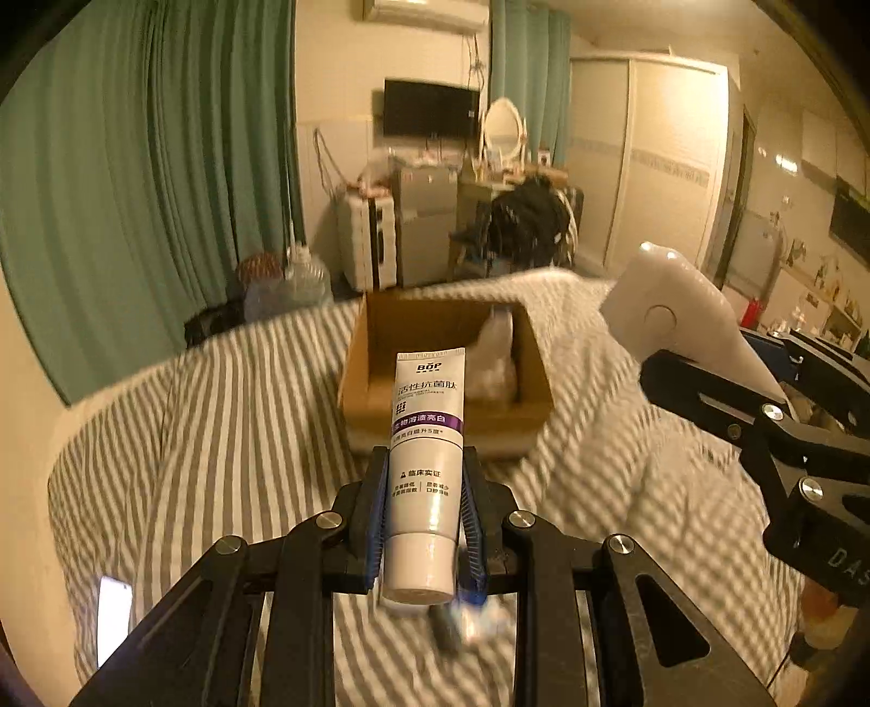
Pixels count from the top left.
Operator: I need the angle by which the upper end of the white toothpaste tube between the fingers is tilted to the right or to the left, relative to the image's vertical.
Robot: to the right by 3°
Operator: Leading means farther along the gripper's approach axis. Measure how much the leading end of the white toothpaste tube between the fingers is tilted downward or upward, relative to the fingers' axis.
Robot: upward by 38°
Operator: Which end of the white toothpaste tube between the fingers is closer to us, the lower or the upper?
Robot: the lower end
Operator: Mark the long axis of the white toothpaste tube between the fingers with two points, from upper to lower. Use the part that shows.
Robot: (431, 345) and (417, 607)
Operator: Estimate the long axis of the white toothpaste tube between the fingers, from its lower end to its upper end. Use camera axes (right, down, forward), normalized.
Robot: x=0.03, y=-0.77, z=0.64
